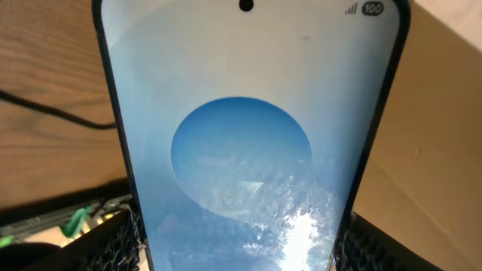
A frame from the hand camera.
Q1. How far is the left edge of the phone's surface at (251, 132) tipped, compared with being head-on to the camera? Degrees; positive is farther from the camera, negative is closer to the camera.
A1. 1

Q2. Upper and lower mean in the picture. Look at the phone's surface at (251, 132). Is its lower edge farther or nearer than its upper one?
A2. Farther

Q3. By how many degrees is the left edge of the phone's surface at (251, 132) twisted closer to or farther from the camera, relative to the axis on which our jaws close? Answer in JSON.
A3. {"direction": "farther", "degrees": 3}

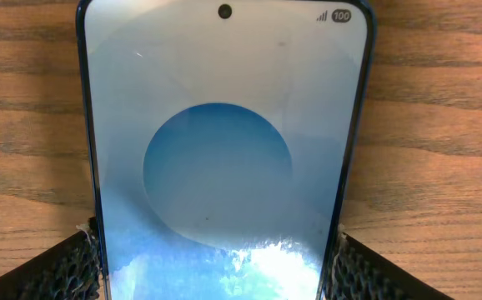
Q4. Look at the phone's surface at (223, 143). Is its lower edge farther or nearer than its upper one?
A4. Farther

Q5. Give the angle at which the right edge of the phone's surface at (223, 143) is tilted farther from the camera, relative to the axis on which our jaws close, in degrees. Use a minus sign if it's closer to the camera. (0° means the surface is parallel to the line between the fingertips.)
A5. -1

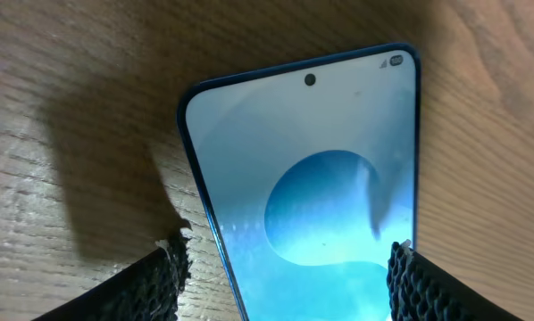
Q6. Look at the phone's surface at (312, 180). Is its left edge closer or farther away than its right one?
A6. Closer

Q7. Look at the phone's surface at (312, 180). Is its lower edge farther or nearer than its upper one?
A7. Farther

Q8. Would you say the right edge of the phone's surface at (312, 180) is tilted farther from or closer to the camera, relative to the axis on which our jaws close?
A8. Farther

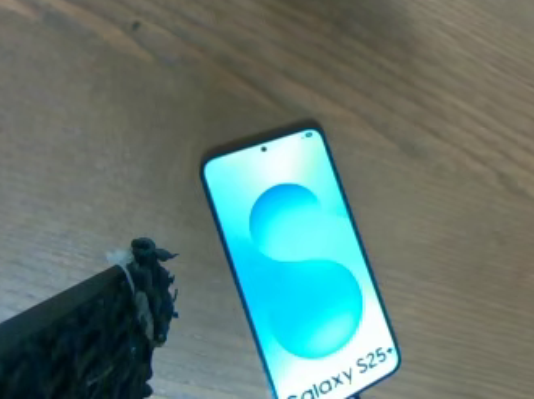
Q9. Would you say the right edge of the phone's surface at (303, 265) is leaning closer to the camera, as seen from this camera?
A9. Nope

